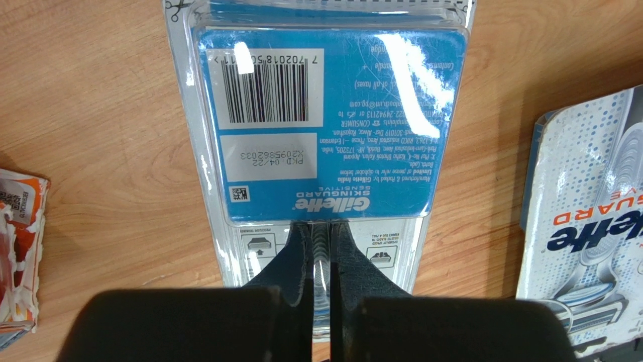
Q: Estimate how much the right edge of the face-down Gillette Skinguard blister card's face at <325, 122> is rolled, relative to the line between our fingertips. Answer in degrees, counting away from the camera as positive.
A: 5
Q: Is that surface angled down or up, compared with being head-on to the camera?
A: Down
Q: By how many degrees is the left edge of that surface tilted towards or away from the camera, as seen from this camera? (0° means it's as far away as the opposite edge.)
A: 5° towards
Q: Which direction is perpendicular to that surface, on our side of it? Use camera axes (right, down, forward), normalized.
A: x=0.07, y=0.53, z=-0.85
